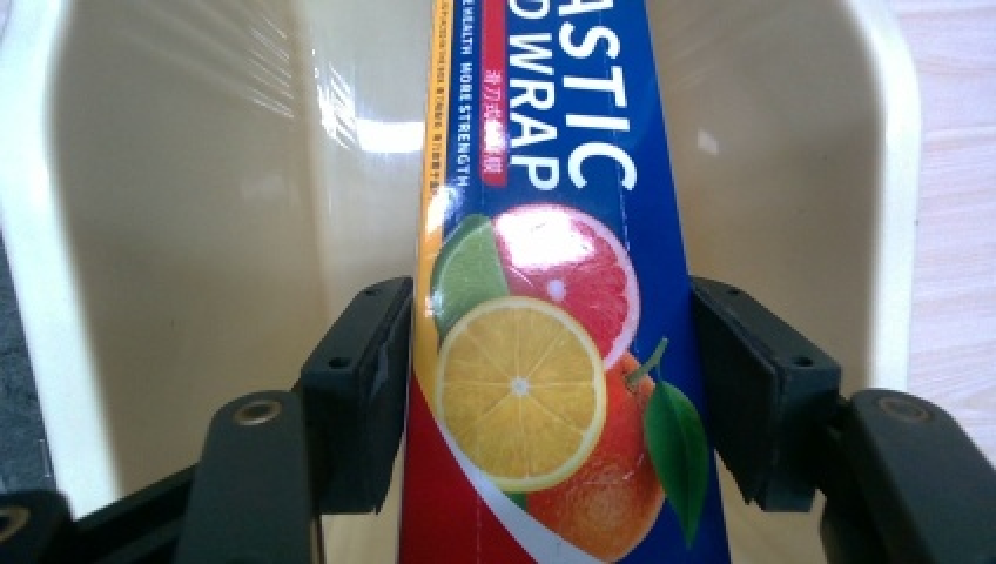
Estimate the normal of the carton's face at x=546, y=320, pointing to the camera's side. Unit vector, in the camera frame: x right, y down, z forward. [0.04, -0.30, -0.95]
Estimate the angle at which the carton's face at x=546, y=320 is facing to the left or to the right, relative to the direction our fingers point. 3 degrees to the right.
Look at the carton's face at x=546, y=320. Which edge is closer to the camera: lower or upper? The lower edge.
